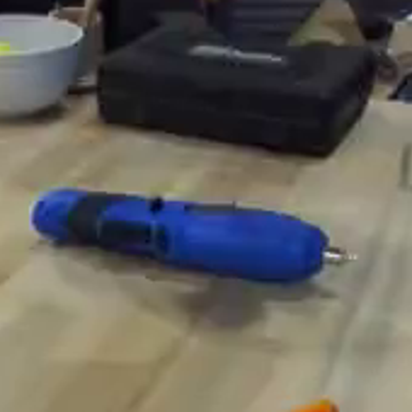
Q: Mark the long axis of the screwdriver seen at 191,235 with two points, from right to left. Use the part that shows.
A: 352,259 and 32,210
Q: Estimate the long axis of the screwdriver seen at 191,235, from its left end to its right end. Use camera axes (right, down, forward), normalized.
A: (0.95, 0.14, -0.29)
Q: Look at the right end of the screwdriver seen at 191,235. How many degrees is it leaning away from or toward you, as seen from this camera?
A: Toward me by 18 deg
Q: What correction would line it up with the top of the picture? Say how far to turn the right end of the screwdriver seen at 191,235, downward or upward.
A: Turn it upward by 9 deg
